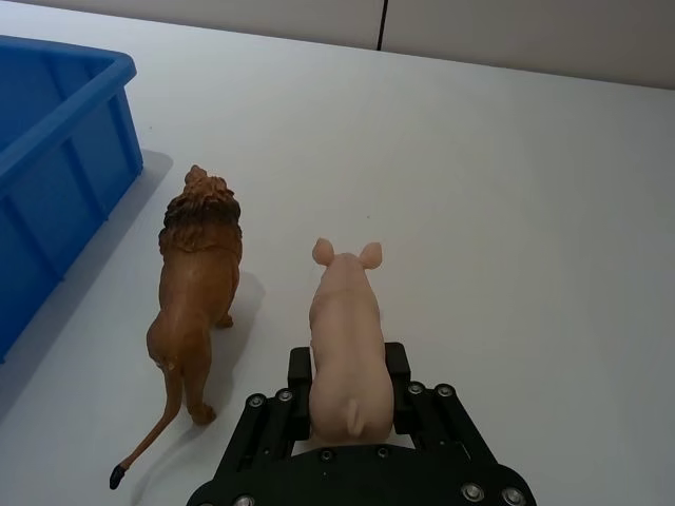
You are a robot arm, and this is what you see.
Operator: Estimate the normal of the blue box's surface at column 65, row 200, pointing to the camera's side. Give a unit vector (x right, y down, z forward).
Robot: x=0.98, y=0.18, z=0.07
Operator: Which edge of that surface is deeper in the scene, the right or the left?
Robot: The right edge
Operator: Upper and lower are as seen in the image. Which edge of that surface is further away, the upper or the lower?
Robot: The lower edge
